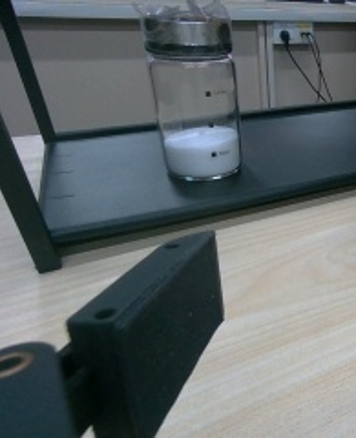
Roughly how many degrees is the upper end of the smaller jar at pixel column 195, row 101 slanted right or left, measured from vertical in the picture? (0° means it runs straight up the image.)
7 degrees left

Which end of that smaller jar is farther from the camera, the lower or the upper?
the lower end

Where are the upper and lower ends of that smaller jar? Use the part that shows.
column 185, row 13 and column 205, row 180

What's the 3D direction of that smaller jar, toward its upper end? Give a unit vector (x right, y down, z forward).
(-0.14, -0.89, -0.44)

